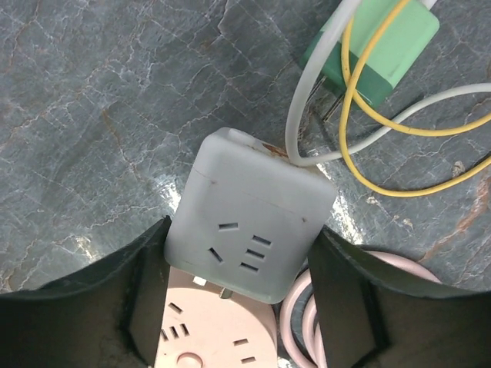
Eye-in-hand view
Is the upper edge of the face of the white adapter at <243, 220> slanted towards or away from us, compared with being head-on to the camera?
towards
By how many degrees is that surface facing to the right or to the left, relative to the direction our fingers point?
left by 1°
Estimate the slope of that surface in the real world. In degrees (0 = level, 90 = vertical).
2°
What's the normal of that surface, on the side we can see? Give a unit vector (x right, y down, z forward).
x=-0.01, y=0.25, z=-0.97
